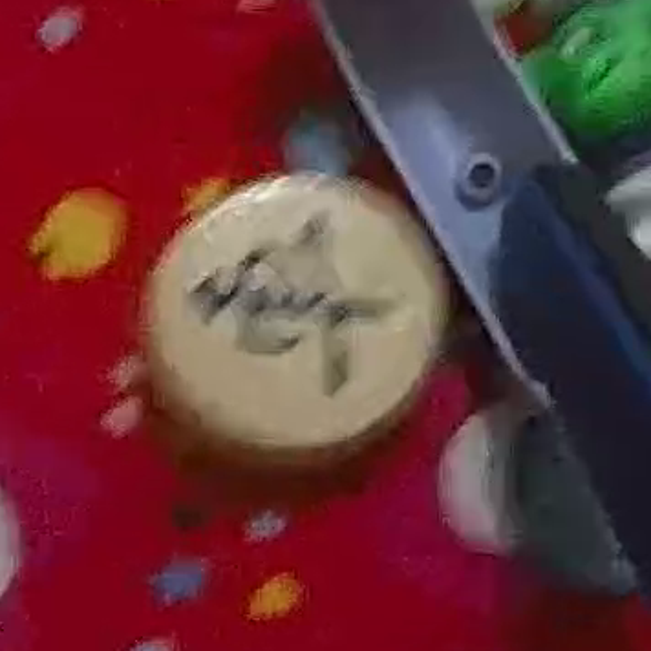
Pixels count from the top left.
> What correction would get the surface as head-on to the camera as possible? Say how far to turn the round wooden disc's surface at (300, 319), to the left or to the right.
Turn it left by 7°.
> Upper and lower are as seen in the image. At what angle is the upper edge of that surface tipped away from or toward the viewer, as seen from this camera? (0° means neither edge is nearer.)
Away by 5°.
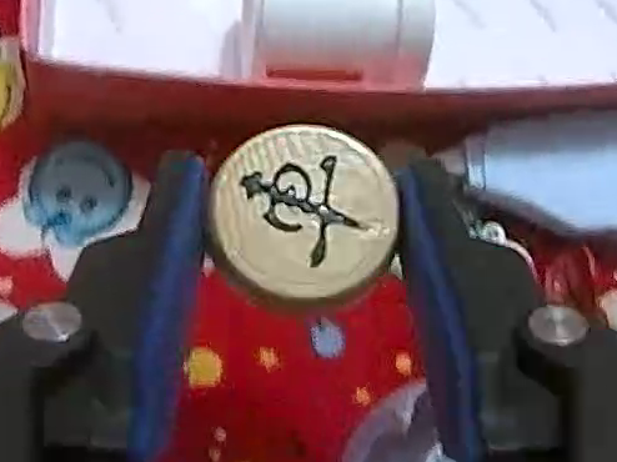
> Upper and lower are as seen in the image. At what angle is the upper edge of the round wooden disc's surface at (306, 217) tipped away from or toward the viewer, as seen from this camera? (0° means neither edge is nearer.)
Away by 16°.
